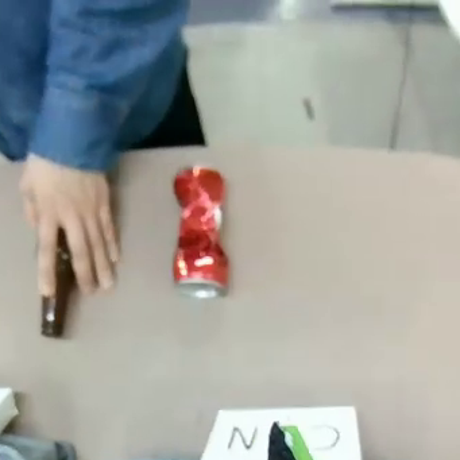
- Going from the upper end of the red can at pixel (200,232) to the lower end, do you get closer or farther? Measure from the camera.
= Closer.
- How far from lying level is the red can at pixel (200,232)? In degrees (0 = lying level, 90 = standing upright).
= 1°.
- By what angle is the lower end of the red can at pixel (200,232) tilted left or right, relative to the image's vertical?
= Right by 1°.
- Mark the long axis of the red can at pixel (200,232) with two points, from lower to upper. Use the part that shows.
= (201,297) and (199,166)
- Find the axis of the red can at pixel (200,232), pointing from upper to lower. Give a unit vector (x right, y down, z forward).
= x=0.02, y=0.91, z=-0.42
